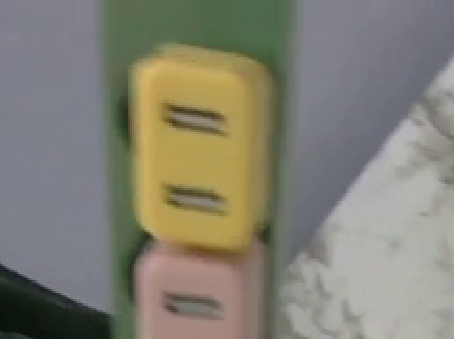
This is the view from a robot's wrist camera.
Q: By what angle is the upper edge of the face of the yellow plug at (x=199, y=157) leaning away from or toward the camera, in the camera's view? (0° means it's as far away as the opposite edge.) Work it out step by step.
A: Normal (right, down, forward): [-0.15, 0.12, -0.98]
Result: Toward the camera by 7 deg
